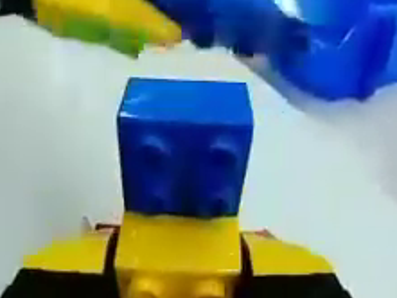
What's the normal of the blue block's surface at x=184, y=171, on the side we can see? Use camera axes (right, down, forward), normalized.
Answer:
[0.00, 0.62, -0.79]
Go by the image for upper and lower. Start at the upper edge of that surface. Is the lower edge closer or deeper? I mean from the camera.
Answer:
deeper
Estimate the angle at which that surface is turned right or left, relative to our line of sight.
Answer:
2 degrees left
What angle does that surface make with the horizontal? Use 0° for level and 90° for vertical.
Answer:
89 degrees
